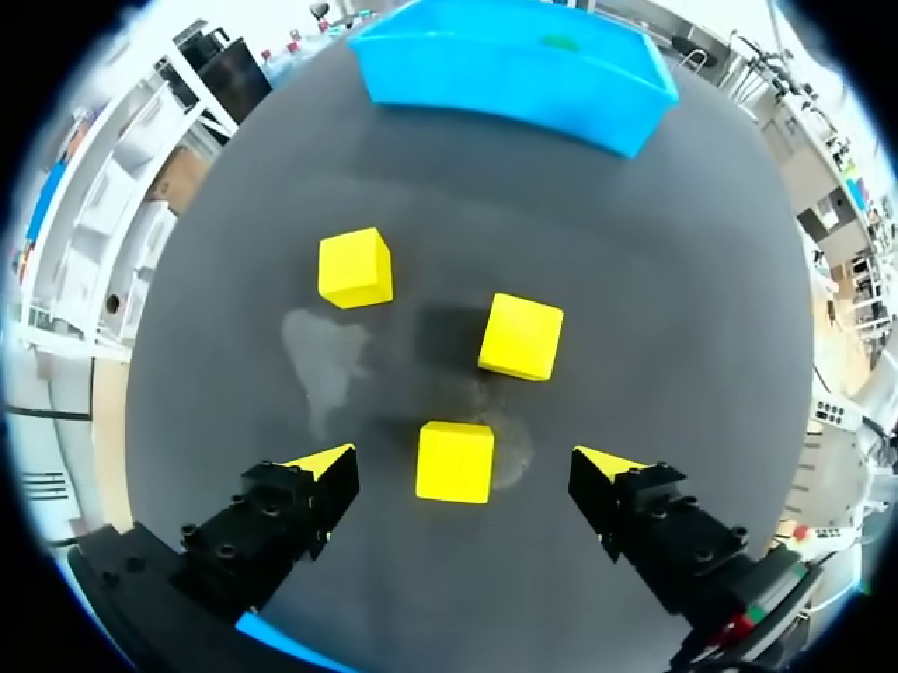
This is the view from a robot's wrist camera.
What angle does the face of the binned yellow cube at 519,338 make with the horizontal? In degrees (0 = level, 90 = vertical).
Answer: 1 deg
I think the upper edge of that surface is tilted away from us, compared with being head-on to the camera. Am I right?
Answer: yes
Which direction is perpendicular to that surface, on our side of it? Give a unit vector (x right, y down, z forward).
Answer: [-0.09, -0.16, -0.98]
